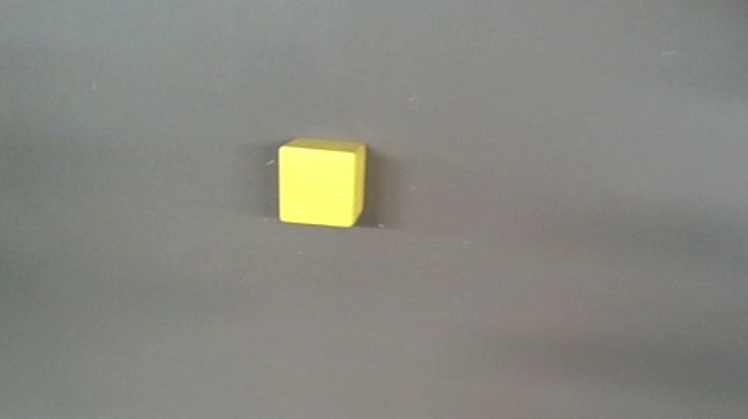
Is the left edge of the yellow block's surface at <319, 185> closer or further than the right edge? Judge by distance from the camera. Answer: Further.
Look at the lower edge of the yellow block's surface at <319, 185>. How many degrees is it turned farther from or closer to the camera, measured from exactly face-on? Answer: 11° farther.
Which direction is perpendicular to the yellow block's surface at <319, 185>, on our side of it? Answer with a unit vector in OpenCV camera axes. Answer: [-0.08, 0.22, -0.97]
